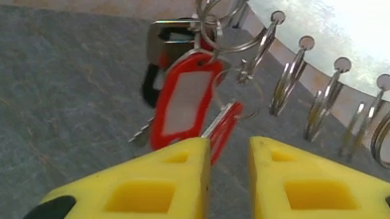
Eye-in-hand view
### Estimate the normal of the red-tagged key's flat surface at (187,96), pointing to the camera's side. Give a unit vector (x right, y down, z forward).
(0.37, 0.61, -0.70)

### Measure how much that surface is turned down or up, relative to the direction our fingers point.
2° down

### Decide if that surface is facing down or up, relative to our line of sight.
Down

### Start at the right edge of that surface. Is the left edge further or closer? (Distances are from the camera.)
Closer

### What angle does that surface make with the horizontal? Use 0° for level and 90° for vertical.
87°

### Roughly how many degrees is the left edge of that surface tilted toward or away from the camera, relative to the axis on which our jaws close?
26° toward

